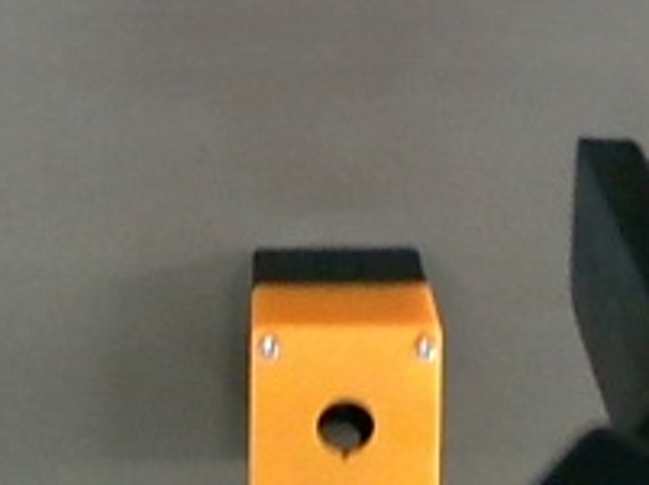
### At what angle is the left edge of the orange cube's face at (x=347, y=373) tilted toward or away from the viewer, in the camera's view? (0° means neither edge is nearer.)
3 degrees toward

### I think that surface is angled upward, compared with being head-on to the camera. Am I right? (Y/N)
N

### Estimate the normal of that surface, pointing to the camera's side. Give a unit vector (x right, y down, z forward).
x=0.02, y=0.44, z=-0.90

